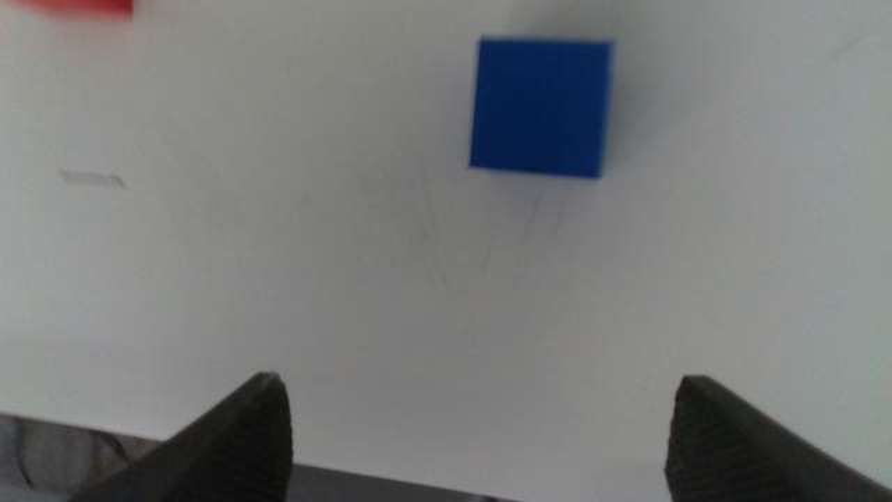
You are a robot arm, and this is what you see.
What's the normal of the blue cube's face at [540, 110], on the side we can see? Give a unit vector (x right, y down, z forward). [-0.29, 0.05, -0.96]
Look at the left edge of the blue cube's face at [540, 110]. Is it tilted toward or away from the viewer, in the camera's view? Away.
